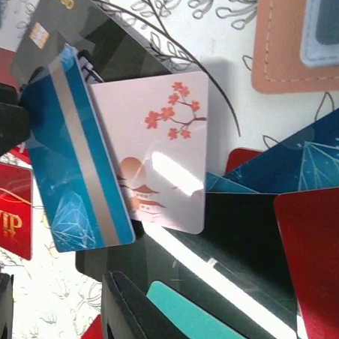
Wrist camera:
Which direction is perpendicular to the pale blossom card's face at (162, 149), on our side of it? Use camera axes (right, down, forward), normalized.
x=-0.35, y=0.10, z=-0.93
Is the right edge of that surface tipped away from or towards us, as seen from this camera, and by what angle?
21 degrees towards us
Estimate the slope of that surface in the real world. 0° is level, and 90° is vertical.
4 degrees
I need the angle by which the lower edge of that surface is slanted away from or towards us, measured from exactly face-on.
3 degrees away from us
